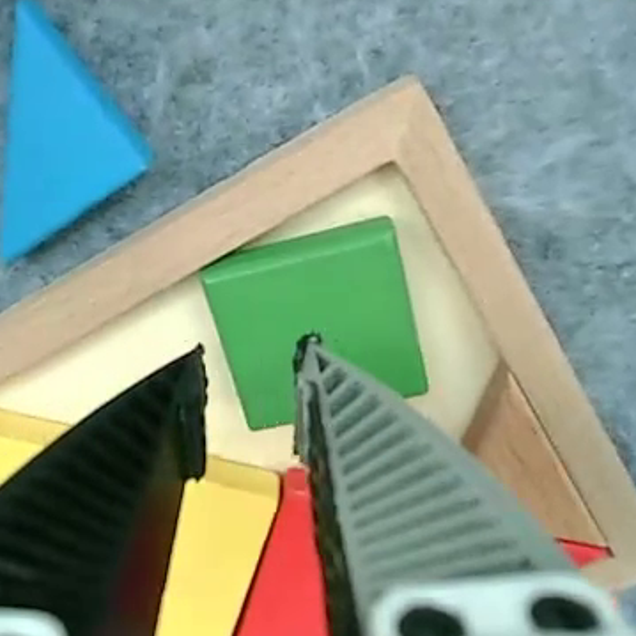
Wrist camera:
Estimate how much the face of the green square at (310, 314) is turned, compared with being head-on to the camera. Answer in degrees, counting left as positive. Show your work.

Normal (right, down, forward): (0.04, 0.48, -0.88)
Result: -2

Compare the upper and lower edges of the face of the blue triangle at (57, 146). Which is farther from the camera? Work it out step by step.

Normal (right, down, forward): (0.04, 0.45, -0.89)
Result: Lower

